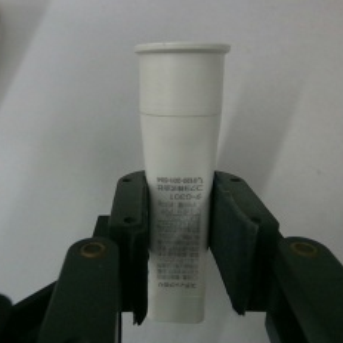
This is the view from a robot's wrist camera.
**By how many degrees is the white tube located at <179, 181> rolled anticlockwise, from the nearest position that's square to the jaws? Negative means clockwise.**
1

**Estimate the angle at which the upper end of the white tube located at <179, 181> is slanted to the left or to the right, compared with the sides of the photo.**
0°

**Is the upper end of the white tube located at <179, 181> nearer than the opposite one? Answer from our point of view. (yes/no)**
yes

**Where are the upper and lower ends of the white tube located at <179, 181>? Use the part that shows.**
<179, 42> and <178, 322>

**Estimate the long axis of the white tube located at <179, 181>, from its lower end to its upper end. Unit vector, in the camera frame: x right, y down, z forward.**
[-0.01, -0.96, -0.28]

